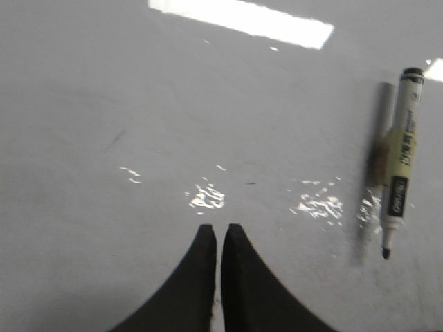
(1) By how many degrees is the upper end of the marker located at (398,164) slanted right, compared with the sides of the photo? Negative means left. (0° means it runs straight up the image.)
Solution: 7
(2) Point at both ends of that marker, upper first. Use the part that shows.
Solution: (411,68) and (387,259)
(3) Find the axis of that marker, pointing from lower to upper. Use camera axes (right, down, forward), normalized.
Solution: [0.16, -0.99, 0.04]
